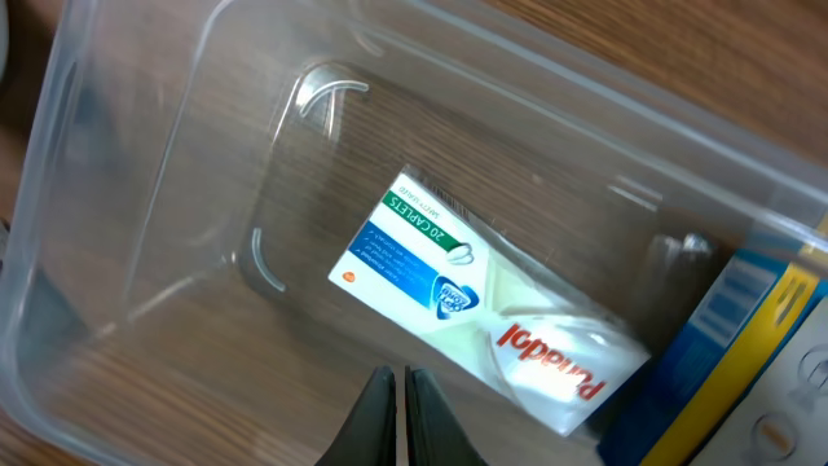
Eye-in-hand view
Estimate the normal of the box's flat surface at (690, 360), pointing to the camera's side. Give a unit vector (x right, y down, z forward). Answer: x=-0.90, y=-0.41, z=-0.10
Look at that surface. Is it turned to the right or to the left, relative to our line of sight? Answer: Left
